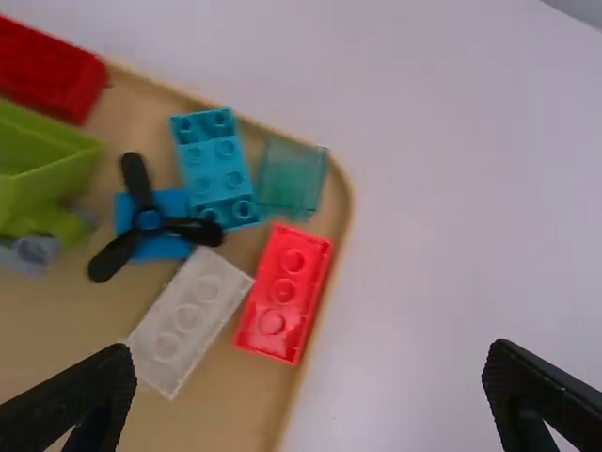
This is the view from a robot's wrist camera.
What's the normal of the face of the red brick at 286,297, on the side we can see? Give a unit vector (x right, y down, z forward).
x=0.20, y=-0.19, z=-0.96

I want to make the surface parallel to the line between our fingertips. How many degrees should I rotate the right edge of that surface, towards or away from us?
turn it towards us by 13 degrees

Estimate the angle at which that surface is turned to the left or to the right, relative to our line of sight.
right by 9 degrees

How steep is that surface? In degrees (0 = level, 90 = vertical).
2 degrees

